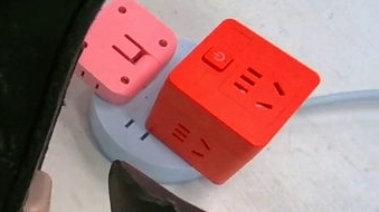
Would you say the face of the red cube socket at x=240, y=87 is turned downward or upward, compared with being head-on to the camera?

up

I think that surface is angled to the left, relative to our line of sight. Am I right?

no

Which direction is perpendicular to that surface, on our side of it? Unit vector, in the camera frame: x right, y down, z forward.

x=0.27, y=-0.47, z=-0.84

